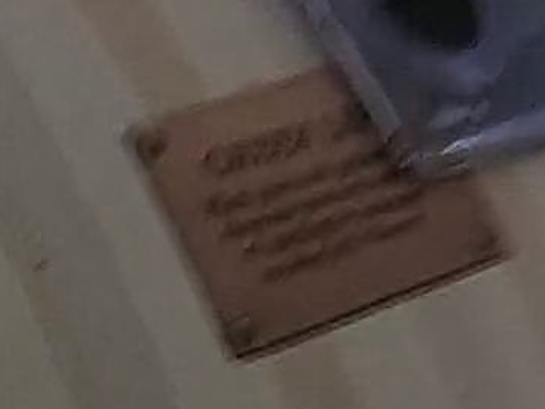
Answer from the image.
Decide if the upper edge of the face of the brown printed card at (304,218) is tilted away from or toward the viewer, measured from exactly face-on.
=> Away.
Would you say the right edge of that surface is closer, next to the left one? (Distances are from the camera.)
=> No.
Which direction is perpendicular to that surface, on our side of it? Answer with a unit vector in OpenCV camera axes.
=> [0.31, -0.42, -0.85]
